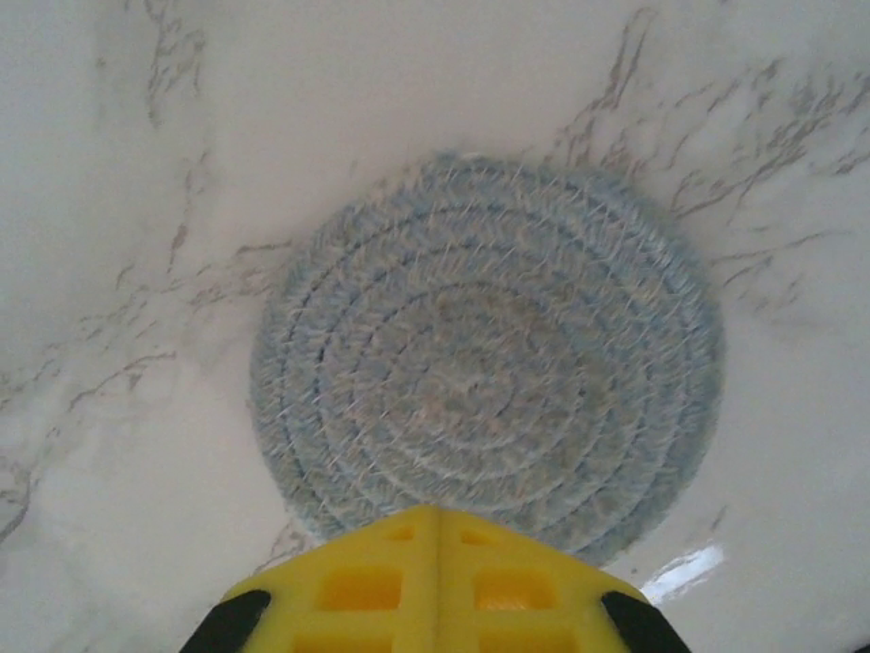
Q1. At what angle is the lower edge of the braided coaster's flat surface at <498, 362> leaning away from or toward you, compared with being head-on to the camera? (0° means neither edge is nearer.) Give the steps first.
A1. Normal (right, down, forward): (-0.02, 0.12, -0.99)
Result: away by 11°

